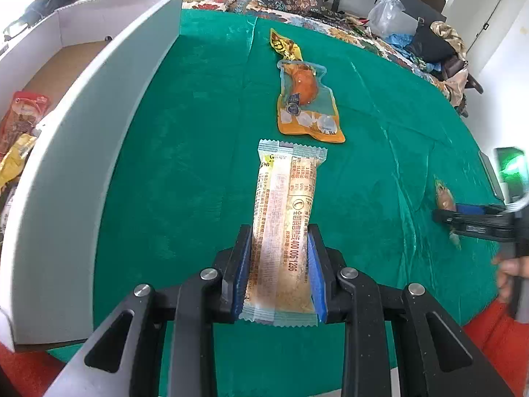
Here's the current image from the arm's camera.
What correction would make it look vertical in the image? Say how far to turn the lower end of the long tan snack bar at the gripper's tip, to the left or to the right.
turn it to the right by 4°

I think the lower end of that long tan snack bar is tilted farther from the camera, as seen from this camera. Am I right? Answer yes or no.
no

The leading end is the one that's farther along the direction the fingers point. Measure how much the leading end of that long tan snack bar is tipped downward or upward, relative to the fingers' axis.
upward by 52°

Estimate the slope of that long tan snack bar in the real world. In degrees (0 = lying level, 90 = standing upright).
12°

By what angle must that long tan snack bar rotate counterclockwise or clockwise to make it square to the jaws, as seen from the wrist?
turn it counterclockwise by 4°

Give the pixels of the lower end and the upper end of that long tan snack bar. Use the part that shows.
(274, 325) and (286, 141)

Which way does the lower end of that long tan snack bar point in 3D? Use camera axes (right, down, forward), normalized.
[-0.08, 0.96, -0.27]

